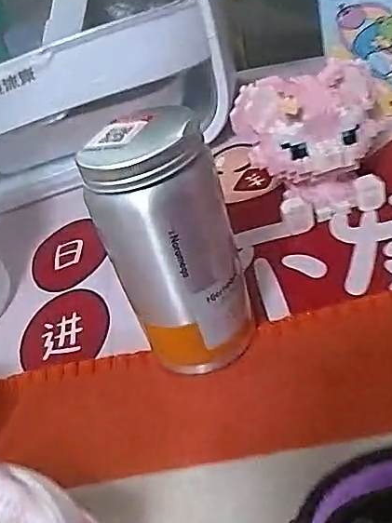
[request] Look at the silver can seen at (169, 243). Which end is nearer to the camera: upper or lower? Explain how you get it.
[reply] Ends: upper (123, 117); lower (218, 369)
Axis, lower to upper (right, down, forward): [-0.29, -0.79, -0.54]
Result: The upper end.
